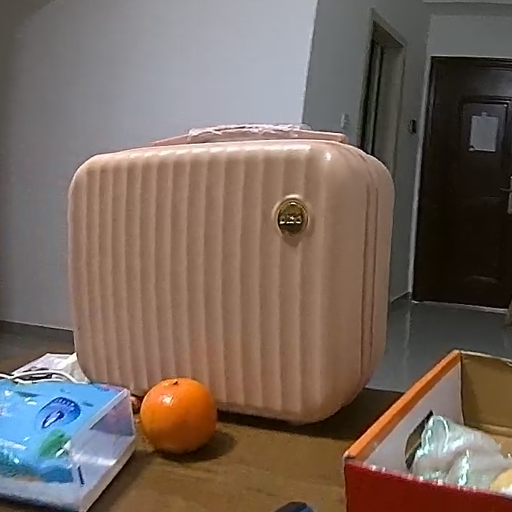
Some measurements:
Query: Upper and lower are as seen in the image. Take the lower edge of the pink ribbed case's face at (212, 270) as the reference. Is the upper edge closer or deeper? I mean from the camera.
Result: closer
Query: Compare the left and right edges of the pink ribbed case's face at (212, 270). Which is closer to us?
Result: right
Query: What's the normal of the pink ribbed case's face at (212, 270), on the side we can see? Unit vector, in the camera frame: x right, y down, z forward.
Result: (-0.46, 0.09, -0.88)
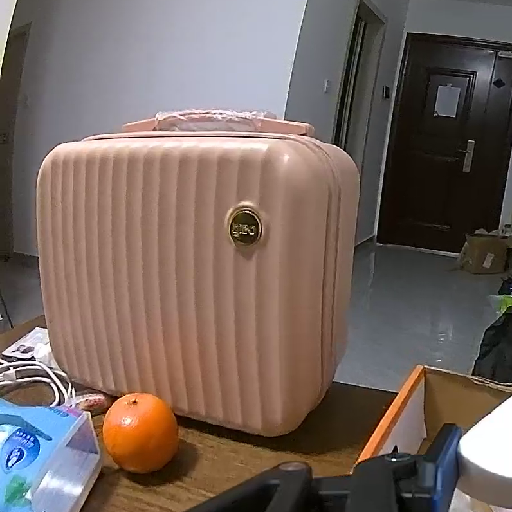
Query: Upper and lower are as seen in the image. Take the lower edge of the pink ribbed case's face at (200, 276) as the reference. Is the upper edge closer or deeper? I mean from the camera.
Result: closer
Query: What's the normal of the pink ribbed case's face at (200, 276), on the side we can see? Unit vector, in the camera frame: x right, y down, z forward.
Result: (-0.44, 0.20, -0.88)
